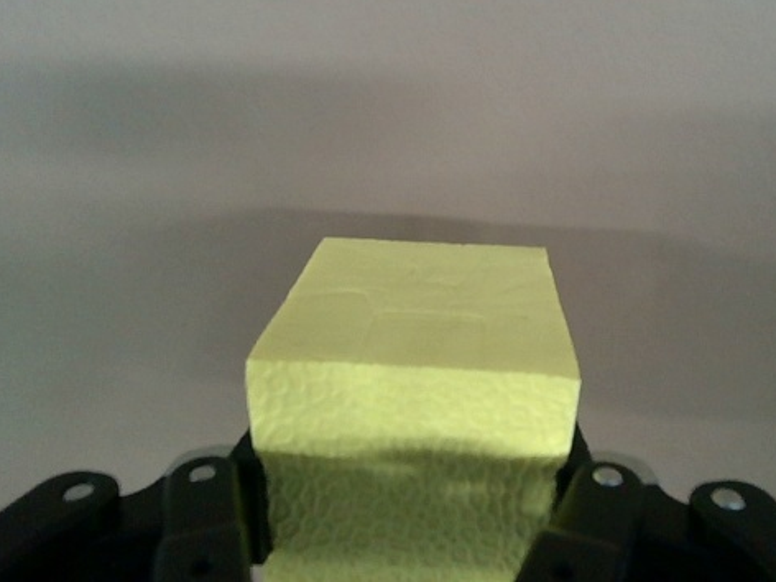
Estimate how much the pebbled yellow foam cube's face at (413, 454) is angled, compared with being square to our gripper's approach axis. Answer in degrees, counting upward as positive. -10
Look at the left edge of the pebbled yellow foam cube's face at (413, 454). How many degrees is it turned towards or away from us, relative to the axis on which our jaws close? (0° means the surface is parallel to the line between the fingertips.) Towards by 2°
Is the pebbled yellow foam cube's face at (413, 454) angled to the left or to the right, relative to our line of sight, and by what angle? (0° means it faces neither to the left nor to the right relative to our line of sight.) Left by 2°
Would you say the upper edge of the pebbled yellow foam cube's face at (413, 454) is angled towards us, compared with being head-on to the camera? Yes
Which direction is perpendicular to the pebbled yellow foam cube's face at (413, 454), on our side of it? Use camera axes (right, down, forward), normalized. [-0.07, 0.40, -0.91]
